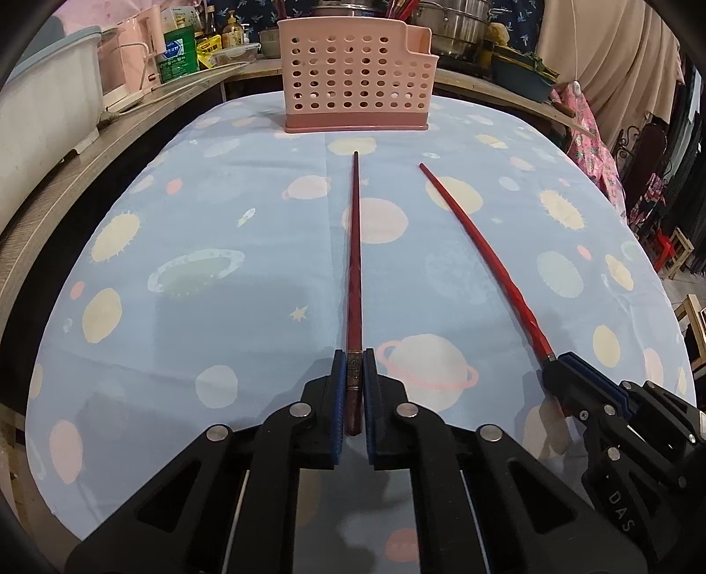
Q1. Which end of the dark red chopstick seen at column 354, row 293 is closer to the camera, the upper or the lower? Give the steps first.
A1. Ends: upper column 355, row 151; lower column 353, row 435
Axis, lower to upper (right, down, forward): [0.01, -0.81, 0.59]
Result: Lower

